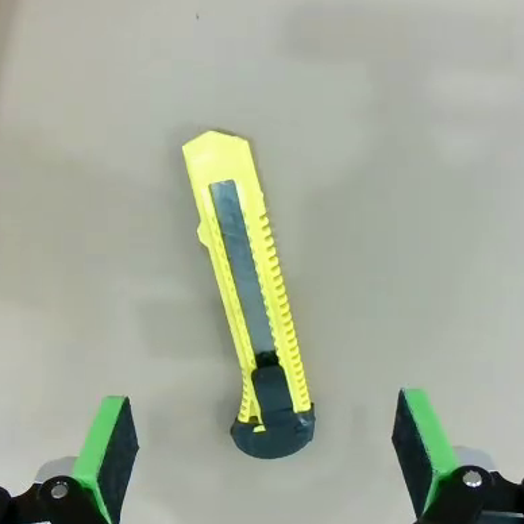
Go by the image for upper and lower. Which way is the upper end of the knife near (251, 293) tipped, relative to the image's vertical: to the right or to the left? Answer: Left
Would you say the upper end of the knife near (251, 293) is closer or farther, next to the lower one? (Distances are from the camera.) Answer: Closer
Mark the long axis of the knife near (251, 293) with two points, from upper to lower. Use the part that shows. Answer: (216, 129) and (286, 456)
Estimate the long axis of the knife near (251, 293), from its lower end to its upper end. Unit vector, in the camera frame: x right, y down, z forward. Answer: x=-0.18, y=-0.92, z=-0.36
